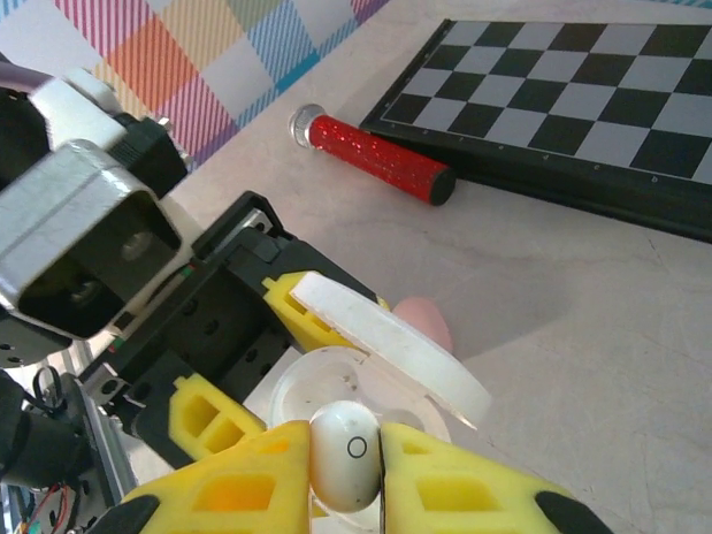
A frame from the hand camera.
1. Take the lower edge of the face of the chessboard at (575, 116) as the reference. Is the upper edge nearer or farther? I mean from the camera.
Farther
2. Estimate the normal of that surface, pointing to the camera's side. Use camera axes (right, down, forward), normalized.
x=-0.36, y=-0.52, z=-0.77
